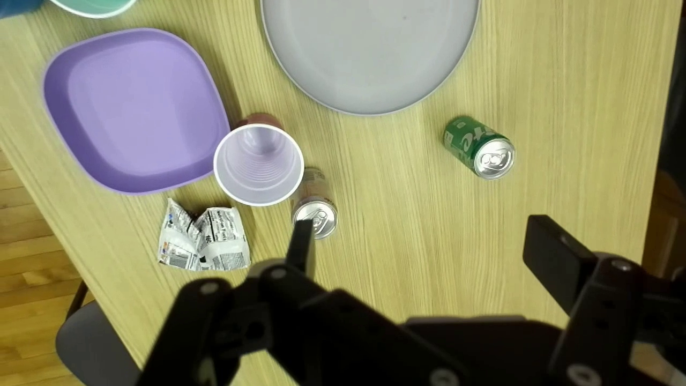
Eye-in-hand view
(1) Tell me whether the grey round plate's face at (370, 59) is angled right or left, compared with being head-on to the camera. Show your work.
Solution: Normal (right, down, forward): (0.16, 0.40, -0.90)
Result: right
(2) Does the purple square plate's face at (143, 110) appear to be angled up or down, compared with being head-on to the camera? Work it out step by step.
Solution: Normal (right, down, forward): (0.17, 0.42, -0.89)
Result: down
